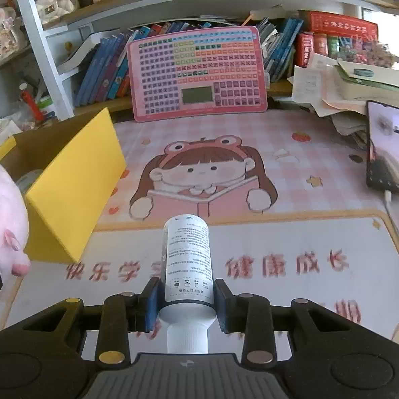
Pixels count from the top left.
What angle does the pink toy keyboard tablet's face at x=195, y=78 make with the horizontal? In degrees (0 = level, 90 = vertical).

66°

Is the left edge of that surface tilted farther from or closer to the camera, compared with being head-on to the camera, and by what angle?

8° farther from the camera

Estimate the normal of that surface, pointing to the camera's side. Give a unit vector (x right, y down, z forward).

(-0.12, 0.30, -0.95)

